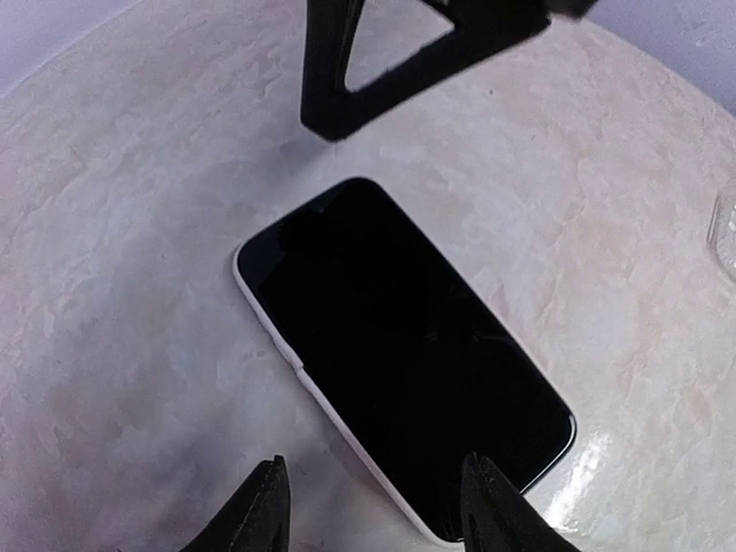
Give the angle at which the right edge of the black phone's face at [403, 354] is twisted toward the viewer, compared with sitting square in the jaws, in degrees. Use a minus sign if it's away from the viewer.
-3

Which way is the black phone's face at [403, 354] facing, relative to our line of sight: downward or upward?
Up

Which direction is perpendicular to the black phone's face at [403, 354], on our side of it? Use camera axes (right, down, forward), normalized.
[0.03, -0.44, -0.90]

